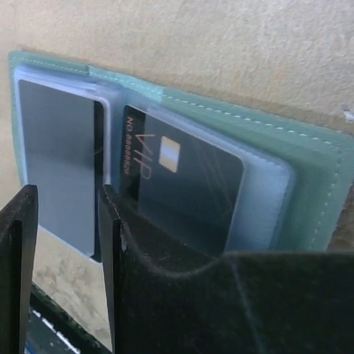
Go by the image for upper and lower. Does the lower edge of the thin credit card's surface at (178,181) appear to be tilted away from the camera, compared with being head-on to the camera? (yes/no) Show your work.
Normal (right, down, forward): (-0.67, 0.29, -0.68)
Result: yes

